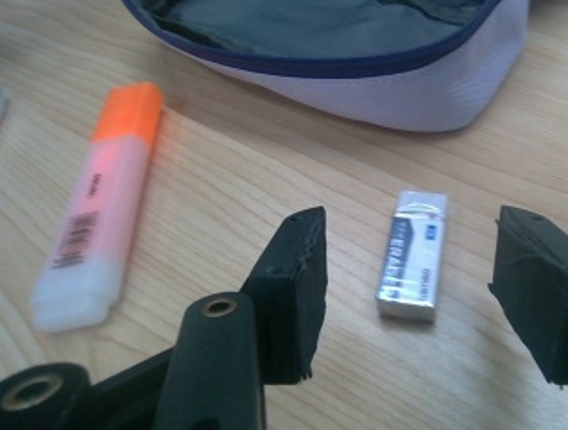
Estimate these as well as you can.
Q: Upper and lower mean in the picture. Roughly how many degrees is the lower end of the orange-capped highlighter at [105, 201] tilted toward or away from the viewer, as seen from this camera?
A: 41 degrees toward the viewer.
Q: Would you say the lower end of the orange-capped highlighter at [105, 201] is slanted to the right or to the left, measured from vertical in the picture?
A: To the left.
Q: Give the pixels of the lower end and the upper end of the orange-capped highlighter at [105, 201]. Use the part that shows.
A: [68, 331] and [139, 79]
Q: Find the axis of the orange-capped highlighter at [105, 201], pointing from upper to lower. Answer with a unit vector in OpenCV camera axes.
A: (0.05, 0.79, -0.61)
